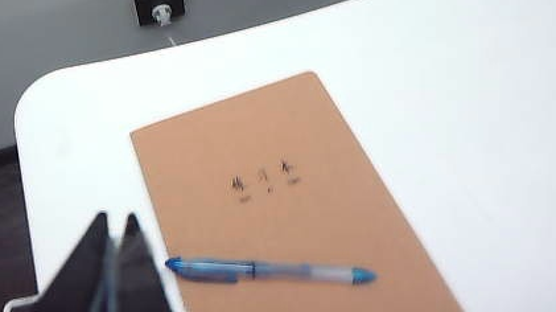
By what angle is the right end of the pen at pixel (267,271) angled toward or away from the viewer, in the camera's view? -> 4° away
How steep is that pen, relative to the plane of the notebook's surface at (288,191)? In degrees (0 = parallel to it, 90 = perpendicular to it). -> 3°
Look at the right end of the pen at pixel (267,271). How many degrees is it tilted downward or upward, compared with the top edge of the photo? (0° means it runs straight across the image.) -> 2° down
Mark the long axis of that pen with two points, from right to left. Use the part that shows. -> (375,274) and (165,268)
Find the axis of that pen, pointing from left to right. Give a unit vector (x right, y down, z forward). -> [1.00, -0.01, 0.09]
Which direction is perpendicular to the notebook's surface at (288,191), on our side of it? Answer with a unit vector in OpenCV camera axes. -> [0.03, -0.47, -0.88]
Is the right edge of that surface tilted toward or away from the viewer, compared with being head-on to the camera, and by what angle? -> 3° away
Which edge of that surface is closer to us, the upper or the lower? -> Lower
